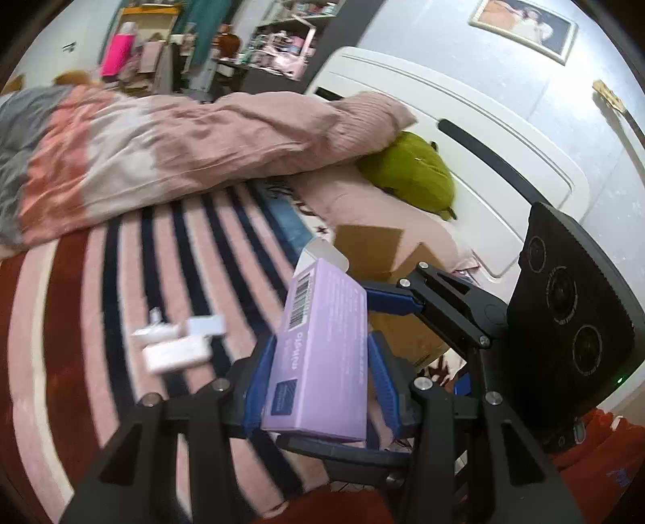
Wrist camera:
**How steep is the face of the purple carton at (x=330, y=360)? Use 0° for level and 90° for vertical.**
11°

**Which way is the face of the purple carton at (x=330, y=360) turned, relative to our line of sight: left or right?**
right

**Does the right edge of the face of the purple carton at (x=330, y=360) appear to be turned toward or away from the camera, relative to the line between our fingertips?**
away from the camera

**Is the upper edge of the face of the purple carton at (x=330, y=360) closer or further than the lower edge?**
further

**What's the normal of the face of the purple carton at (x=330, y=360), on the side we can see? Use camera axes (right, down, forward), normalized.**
x=0.56, y=-0.60, z=-0.57

